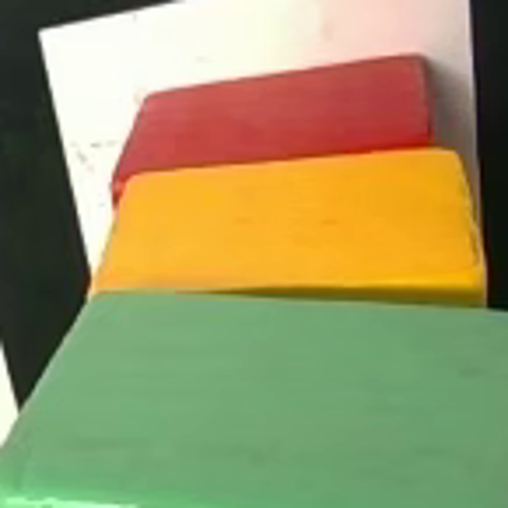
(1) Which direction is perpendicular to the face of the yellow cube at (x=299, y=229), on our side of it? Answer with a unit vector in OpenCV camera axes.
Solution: x=-0.09, y=-0.92, z=-0.39
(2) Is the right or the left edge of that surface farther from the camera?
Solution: left
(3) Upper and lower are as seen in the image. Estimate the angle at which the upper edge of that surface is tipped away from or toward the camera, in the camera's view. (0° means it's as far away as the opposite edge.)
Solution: away by 68 deg
